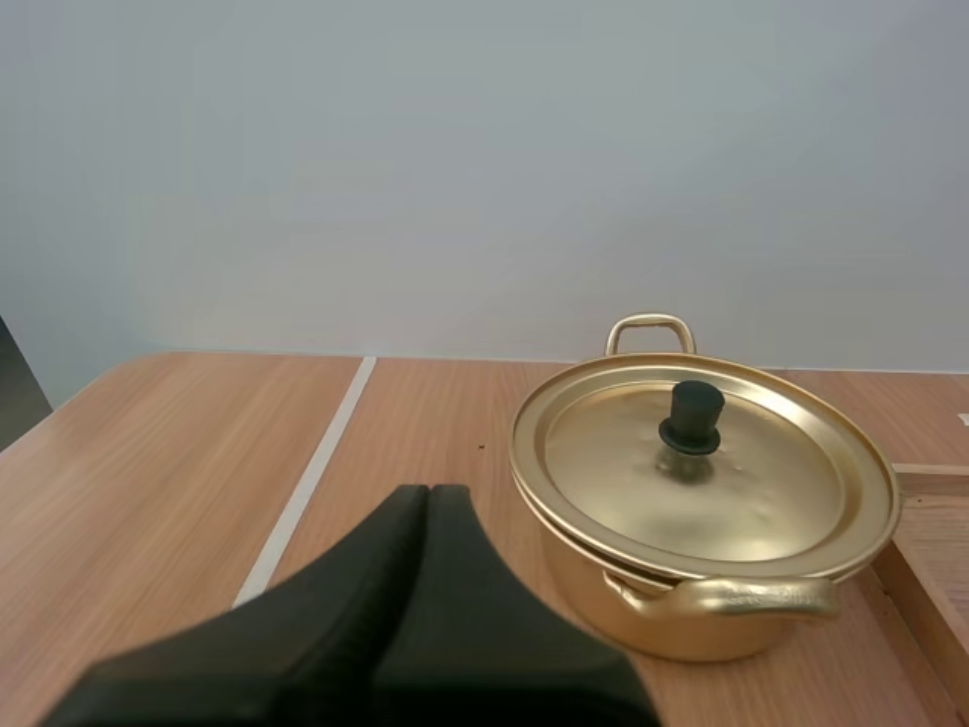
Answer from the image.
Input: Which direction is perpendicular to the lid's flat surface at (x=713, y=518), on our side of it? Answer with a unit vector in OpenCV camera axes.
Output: [-0.03, -0.88, -0.48]
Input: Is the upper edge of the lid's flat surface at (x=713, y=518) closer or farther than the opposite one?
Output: farther
